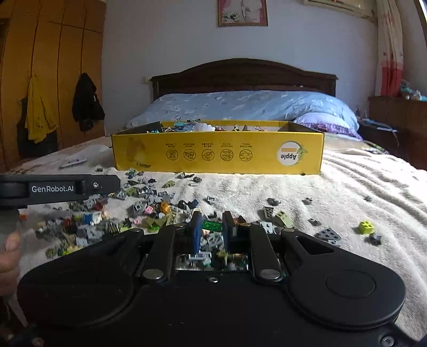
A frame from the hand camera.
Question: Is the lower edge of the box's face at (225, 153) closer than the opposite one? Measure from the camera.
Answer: No

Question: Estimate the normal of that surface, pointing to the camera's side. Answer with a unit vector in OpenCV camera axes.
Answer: x=-0.13, y=0.37, z=-0.92

